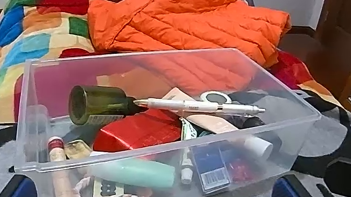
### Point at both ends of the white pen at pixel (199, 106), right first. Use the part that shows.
(265, 111) and (133, 102)

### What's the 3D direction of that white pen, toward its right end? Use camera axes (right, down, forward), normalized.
(1.00, 0.07, 0.03)

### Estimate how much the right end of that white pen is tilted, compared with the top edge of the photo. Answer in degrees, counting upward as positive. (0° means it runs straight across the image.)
-4

